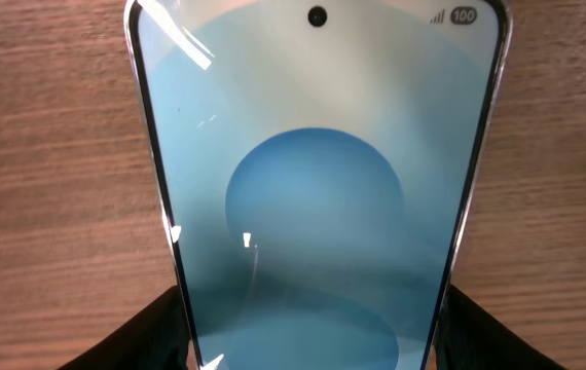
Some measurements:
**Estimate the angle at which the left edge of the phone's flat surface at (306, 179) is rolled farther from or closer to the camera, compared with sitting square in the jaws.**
closer by 2 degrees

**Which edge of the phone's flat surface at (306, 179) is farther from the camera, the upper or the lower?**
lower

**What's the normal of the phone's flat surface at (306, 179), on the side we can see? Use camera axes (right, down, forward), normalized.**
[-0.02, 0.34, -0.94]

